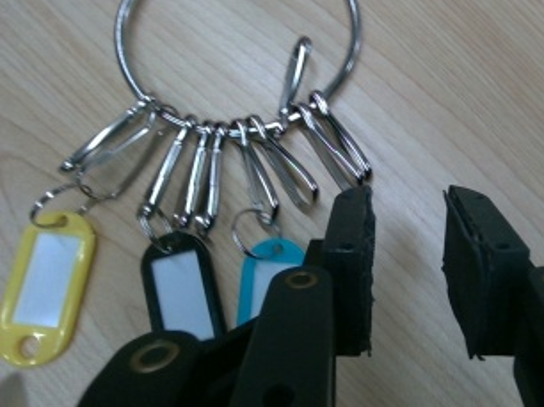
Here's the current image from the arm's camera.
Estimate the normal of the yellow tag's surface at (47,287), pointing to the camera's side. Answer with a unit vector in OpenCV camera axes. (-0.15, -0.16, -0.98)
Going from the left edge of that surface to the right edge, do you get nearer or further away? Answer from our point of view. Nearer.
